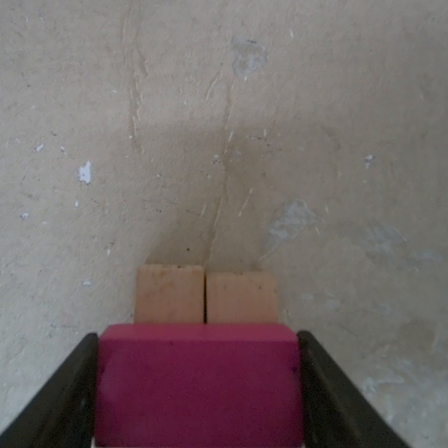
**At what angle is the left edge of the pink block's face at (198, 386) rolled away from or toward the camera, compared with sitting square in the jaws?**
toward the camera by 2 degrees

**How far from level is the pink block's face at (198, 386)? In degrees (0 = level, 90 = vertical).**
6 degrees

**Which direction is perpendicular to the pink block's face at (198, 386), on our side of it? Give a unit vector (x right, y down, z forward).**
(0.14, -0.12, -0.98)

